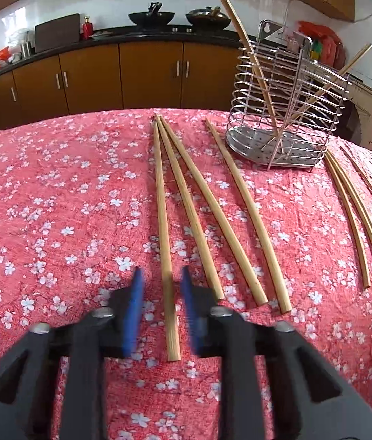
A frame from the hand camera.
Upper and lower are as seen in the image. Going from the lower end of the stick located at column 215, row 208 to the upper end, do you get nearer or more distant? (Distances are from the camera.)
more distant

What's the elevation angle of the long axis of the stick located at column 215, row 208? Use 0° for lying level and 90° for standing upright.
0 degrees

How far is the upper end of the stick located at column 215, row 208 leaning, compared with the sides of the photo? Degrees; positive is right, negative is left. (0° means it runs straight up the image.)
-29

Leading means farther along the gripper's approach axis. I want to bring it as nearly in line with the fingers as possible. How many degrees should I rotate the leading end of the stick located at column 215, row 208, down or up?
turn it 36 degrees down

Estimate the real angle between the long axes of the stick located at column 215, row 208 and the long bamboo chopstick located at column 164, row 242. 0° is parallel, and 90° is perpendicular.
11 degrees

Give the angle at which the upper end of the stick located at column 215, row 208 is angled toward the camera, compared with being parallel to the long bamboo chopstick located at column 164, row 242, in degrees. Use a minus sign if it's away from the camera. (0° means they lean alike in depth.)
4

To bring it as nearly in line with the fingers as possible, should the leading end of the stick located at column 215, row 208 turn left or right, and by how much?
turn it 17 degrees right

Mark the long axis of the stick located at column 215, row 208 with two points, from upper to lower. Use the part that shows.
column 160, row 116 and column 262, row 304

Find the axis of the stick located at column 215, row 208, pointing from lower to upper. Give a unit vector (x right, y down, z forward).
x=-0.31, y=-0.75, z=0.58

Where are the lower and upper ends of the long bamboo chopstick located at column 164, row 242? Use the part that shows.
column 173, row 361 and column 155, row 122

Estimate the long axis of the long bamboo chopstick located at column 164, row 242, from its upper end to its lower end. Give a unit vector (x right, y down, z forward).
x=0.13, y=0.78, z=-0.61

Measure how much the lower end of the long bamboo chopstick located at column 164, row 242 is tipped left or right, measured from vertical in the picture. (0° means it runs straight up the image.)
4 degrees right

